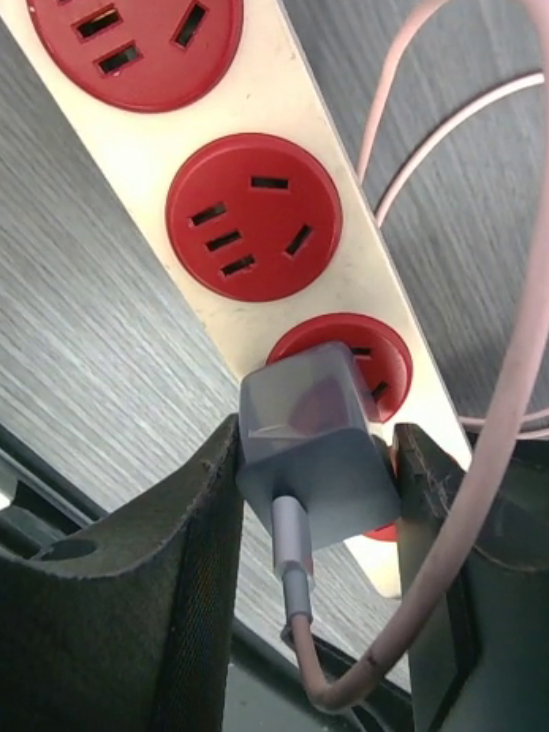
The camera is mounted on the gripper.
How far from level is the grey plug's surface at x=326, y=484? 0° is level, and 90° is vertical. 8 degrees.
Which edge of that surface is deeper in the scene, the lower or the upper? Lower.
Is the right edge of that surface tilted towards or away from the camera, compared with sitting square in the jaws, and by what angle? Away by 7 degrees.
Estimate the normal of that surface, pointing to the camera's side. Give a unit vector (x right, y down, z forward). (0.04, 0.50, -0.86)
